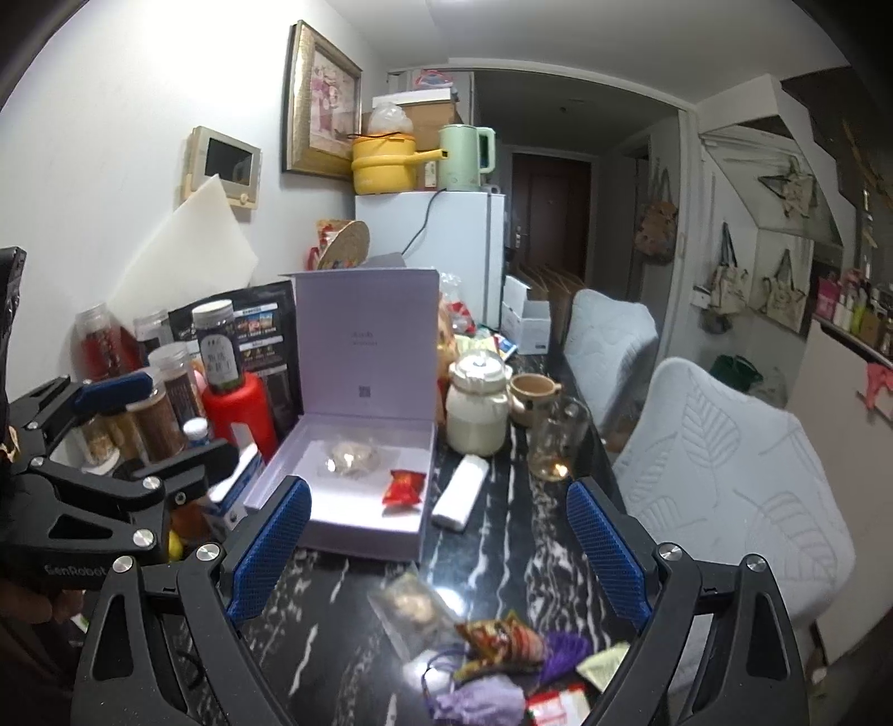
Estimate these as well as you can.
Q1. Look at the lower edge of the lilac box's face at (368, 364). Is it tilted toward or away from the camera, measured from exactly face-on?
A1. away

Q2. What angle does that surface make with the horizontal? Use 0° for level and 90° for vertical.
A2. 82 deg

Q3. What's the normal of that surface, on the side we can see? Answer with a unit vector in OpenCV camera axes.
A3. (-0.05, 0.26, -0.96)

